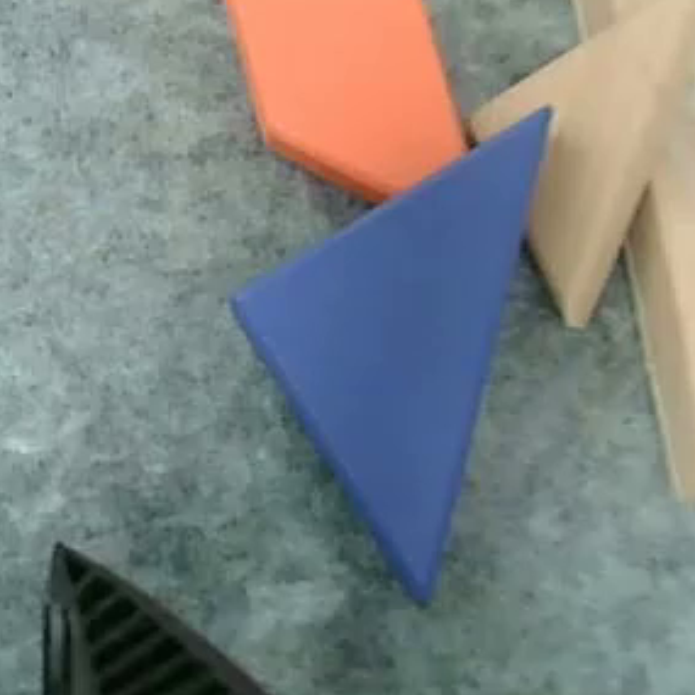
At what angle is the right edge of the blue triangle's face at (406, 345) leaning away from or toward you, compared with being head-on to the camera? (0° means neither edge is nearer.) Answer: 8° away
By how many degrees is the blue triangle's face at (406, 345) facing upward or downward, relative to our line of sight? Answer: 8° up
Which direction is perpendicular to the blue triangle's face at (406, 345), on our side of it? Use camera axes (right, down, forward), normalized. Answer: (0.10, -0.14, -0.99)
